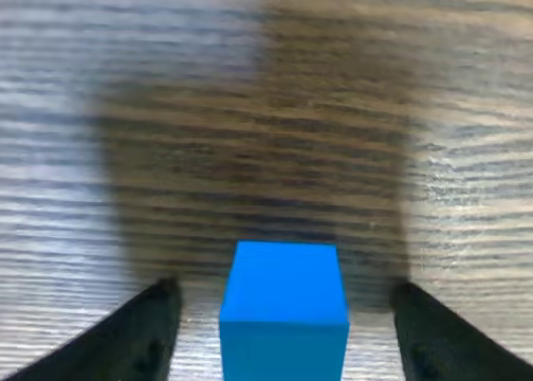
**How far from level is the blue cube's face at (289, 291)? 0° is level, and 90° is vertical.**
87 degrees

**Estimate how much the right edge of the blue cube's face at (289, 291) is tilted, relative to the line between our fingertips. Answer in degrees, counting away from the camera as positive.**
2

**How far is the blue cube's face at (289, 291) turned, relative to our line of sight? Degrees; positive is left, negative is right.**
-5

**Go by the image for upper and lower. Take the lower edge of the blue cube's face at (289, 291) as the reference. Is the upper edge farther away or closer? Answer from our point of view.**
Farther away

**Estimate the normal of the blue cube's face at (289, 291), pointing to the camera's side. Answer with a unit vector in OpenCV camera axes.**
(0.02, -0.89, -0.46)

